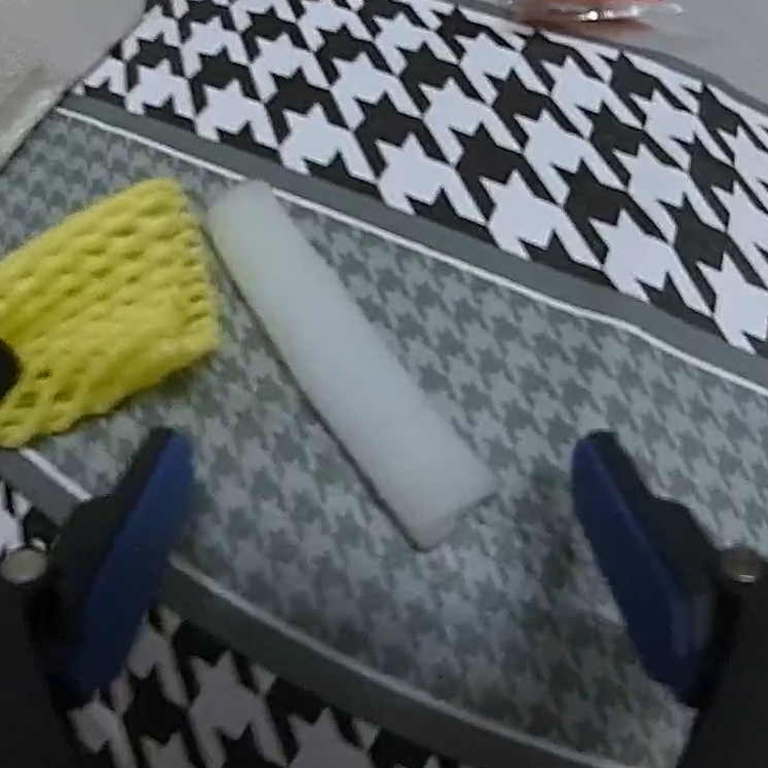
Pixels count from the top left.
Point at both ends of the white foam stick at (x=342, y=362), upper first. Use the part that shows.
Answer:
(x=229, y=192) and (x=460, y=528)
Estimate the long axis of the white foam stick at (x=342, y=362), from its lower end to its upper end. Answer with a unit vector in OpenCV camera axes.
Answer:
[-0.55, -0.77, 0.32]
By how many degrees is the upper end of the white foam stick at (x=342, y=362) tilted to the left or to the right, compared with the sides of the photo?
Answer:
35 degrees to the left
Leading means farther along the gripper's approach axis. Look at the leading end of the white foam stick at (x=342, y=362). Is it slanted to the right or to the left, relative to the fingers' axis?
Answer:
to the left
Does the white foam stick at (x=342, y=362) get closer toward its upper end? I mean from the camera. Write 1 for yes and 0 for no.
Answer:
0
